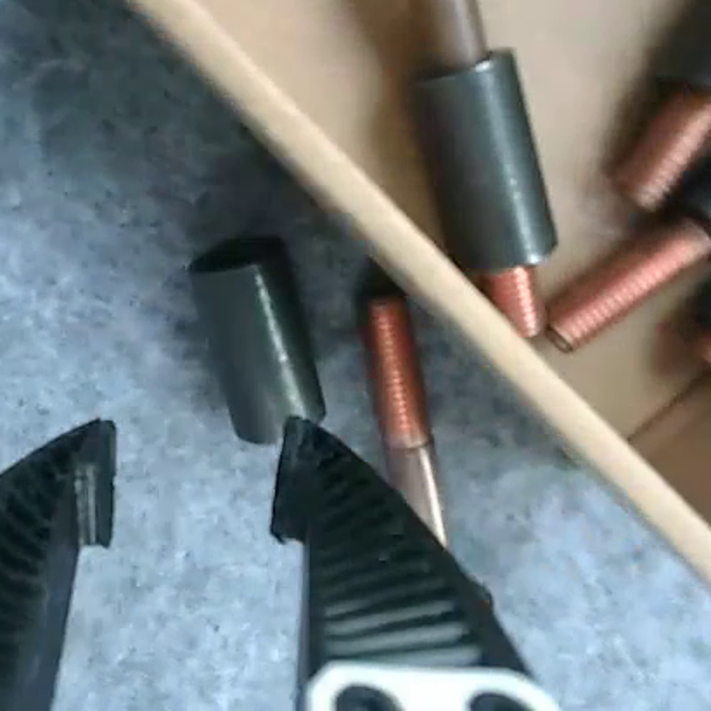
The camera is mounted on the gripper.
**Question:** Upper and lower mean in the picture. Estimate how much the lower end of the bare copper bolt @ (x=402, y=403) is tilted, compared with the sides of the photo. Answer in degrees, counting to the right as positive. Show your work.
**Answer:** Ends: lower (x=430, y=545); upper (x=375, y=270)
Result: 11

